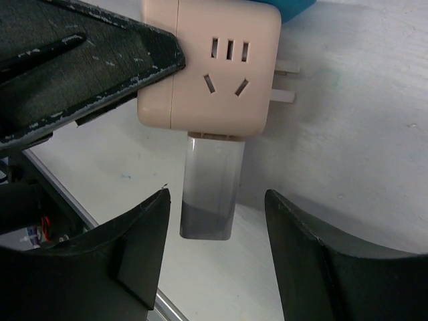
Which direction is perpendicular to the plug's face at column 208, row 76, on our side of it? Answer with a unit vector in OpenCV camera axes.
(0.11, 0.23, -0.97)
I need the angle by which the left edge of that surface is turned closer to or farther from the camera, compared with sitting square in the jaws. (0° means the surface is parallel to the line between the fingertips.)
8° closer
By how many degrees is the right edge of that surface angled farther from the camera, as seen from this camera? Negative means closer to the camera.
5
